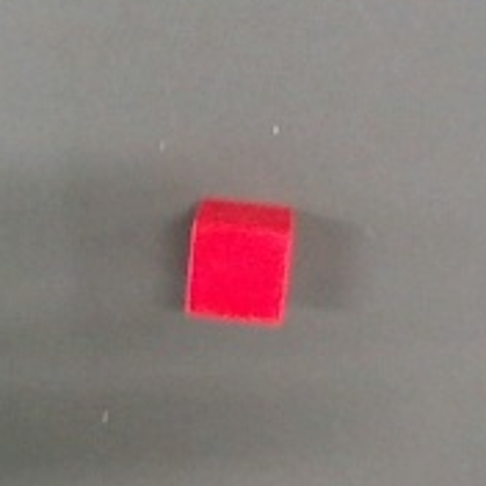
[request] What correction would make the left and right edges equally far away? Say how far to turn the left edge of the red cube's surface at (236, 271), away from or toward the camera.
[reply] turn it toward the camera by 5 degrees
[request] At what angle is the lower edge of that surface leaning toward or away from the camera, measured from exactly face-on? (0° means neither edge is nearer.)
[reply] away by 15 degrees
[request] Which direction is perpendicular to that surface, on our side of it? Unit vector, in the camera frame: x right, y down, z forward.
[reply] (-0.08, 0.23, -0.97)
